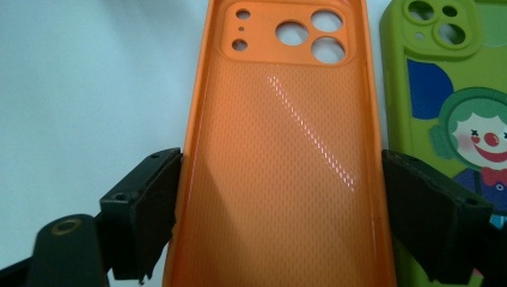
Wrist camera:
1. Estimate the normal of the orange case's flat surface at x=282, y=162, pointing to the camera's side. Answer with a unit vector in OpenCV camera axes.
[-0.02, -0.35, -0.94]
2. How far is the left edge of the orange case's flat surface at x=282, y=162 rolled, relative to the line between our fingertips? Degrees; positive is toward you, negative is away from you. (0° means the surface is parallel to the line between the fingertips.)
-1
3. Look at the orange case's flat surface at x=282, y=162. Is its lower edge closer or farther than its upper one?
Closer
